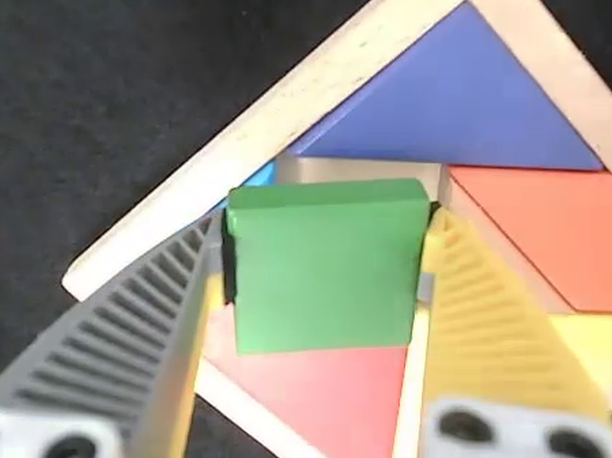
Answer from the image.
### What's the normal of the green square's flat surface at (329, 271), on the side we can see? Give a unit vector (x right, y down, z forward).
[0.06, 0.57, -0.82]

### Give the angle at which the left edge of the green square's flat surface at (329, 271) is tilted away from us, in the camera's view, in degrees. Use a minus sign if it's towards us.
-7

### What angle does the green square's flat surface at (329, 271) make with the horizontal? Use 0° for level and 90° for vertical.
5 degrees

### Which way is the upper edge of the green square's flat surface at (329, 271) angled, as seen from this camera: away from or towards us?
towards

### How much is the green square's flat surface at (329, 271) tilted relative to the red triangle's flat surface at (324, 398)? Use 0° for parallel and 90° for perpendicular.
4 degrees

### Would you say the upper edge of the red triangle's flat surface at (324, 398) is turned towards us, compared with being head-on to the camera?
yes

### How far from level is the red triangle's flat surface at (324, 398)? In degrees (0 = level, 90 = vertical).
2 degrees

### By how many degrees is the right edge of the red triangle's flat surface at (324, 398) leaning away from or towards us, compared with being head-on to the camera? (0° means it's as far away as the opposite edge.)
away by 1 degree

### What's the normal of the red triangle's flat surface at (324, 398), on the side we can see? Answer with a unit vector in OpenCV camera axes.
[0.00, 0.54, -0.84]

